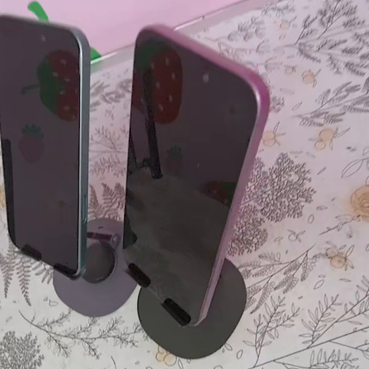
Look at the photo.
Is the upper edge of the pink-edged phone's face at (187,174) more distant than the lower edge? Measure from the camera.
no

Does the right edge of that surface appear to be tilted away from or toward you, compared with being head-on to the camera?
toward me

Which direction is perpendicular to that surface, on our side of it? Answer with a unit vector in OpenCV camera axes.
(-0.68, 0.36, -0.64)

